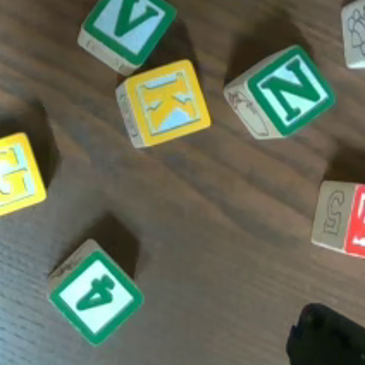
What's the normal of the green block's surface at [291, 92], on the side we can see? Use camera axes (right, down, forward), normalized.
(0.25, 0.04, -0.97)
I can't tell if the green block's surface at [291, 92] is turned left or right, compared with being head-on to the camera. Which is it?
Right
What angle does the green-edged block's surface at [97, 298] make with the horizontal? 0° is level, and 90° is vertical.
0 degrees
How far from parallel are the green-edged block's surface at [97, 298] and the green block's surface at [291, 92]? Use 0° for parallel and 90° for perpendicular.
0 degrees
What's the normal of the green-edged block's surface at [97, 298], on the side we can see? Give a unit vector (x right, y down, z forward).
(0.24, 0.04, -0.97)
